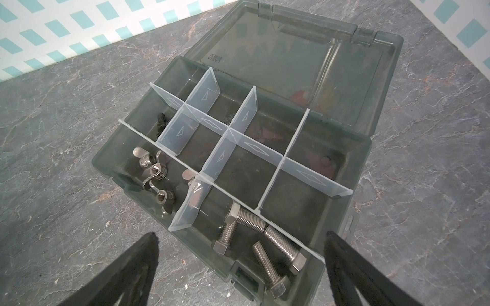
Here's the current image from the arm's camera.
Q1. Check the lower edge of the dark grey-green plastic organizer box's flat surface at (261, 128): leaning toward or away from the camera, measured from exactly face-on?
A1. toward the camera

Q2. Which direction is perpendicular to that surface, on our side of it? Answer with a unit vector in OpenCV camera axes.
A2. (-0.12, -0.33, -0.94)

